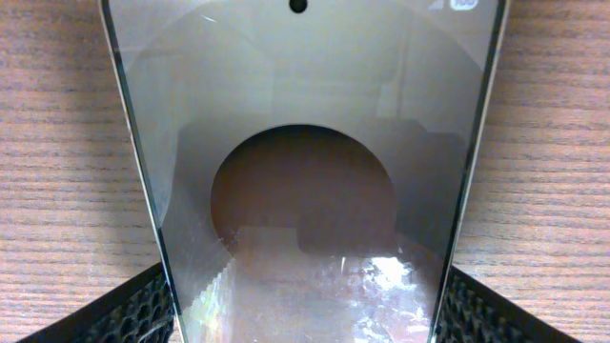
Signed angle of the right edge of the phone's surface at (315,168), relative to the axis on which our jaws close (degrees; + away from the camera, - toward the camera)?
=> -1
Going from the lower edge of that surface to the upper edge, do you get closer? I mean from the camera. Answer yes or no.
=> Yes.
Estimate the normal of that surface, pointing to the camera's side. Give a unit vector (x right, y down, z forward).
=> x=-0.02, y=0.37, z=-0.93
